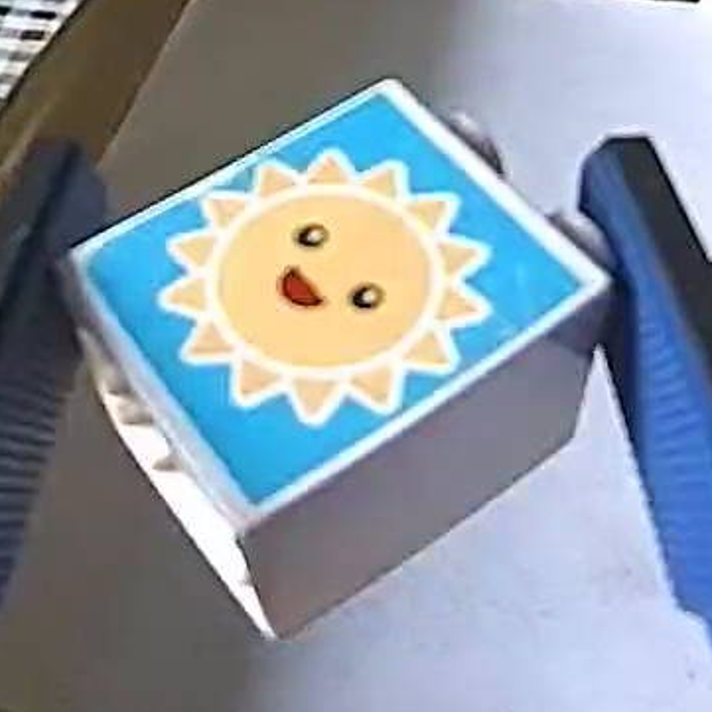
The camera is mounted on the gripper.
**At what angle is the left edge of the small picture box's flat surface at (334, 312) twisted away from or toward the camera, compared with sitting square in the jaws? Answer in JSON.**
{"direction": "away", "degrees": 2}

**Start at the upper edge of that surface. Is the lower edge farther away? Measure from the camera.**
No.

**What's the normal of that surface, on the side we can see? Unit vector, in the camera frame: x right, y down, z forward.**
x=-0.01, y=-0.47, z=-0.88

